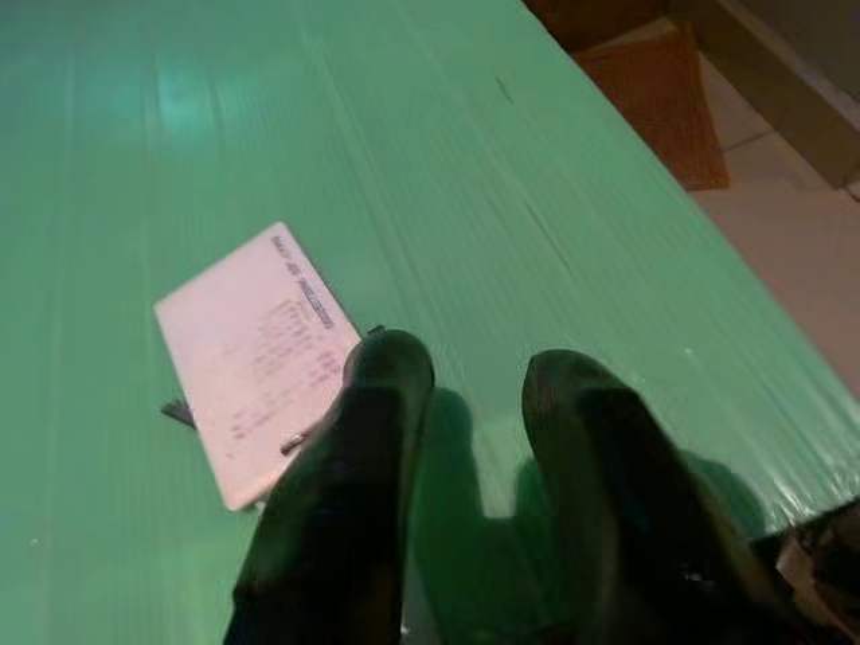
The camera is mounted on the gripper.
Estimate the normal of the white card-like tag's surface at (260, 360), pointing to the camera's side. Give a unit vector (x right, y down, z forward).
x=-0.28, y=-0.46, z=-0.84

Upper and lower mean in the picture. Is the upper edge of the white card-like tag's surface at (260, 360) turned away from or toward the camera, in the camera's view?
away

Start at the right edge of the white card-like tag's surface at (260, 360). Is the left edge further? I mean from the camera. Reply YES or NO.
YES

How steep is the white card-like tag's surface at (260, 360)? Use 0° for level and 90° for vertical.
3°

